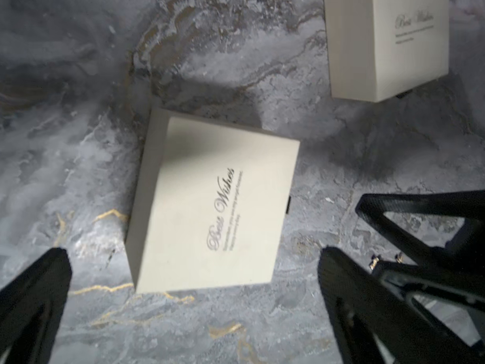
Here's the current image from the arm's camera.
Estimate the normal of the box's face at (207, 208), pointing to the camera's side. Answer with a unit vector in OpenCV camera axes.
[0.52, 0.33, -0.79]
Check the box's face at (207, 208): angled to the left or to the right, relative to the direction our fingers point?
right
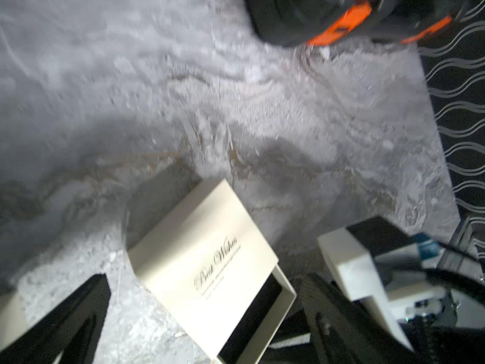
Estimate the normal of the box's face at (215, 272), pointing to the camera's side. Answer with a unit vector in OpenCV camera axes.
[0.59, -0.01, -0.81]
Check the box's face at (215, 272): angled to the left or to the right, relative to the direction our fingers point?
right
